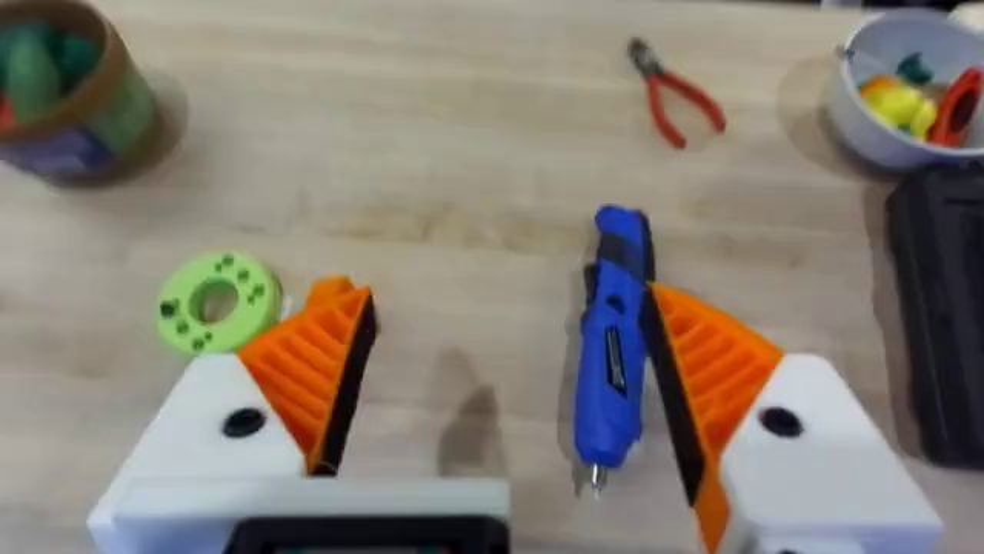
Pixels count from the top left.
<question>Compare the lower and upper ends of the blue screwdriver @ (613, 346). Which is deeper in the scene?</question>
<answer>upper</answer>
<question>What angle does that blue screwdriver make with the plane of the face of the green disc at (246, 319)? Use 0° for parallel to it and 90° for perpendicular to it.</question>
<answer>2 degrees</answer>
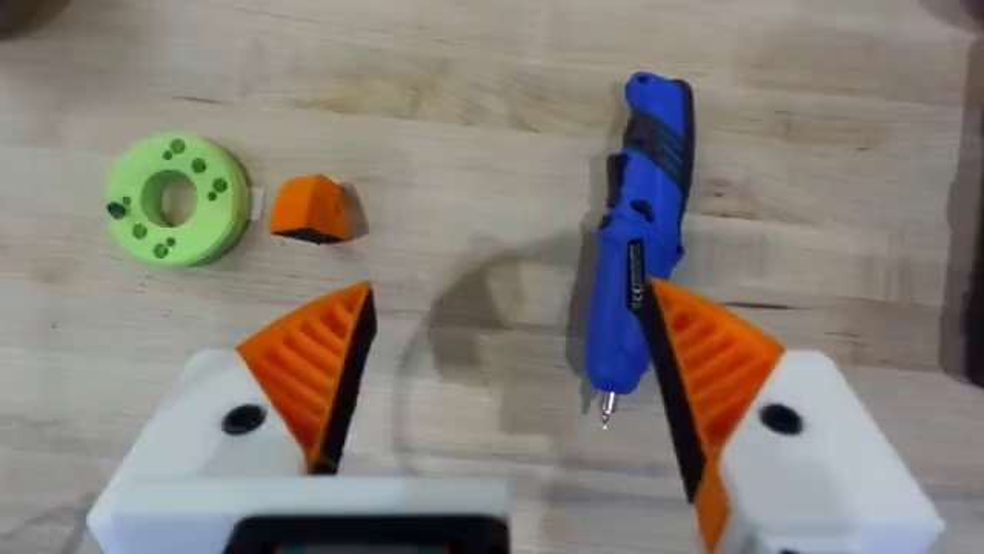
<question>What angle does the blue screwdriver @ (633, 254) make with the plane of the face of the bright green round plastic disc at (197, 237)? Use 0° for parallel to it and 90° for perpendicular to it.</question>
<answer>2 degrees</answer>
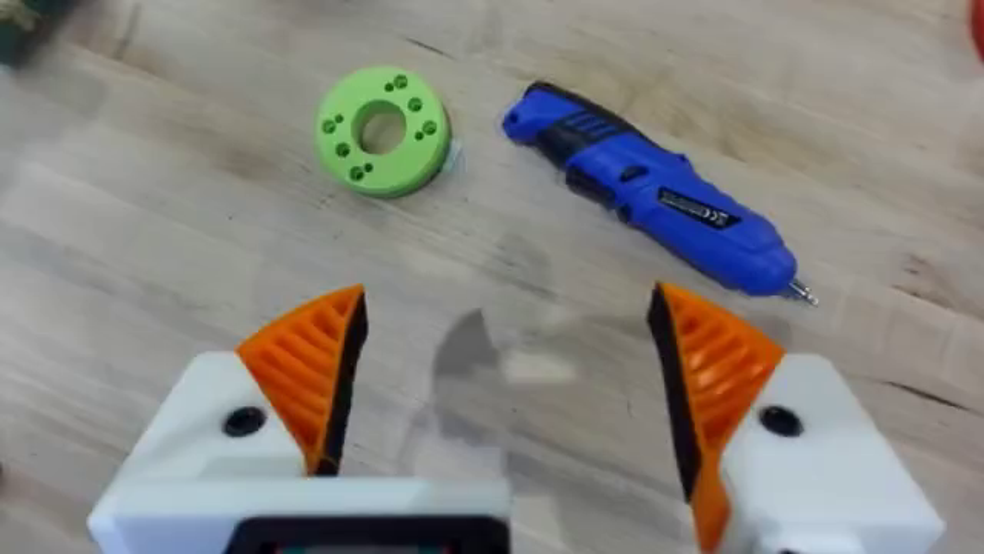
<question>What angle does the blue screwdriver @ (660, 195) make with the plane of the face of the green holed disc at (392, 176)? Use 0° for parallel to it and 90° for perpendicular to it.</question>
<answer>2 degrees</answer>
